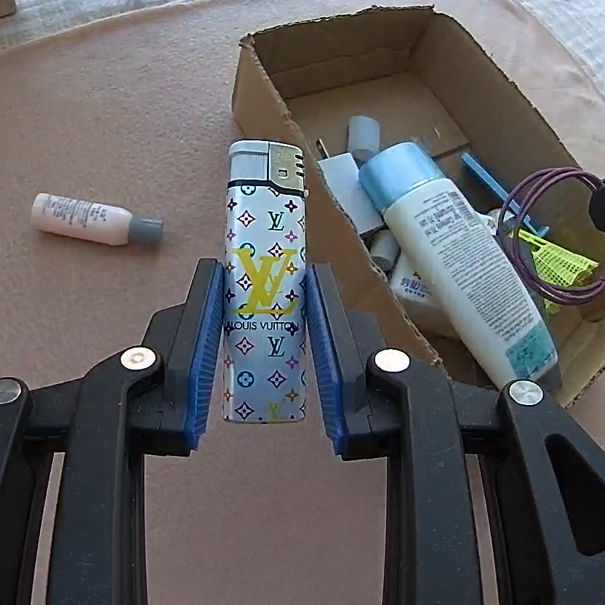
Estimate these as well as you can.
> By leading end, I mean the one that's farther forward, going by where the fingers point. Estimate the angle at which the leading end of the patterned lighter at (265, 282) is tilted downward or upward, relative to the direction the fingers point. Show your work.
Ends: upper (265, 140); lower (266, 422)
Axis, lower to upper (right, down, forward): x=-0.02, y=-1.00, z=0.06
Fingers: x=-0.09, y=-0.56, z=0.82
Result: Up by 52 deg.
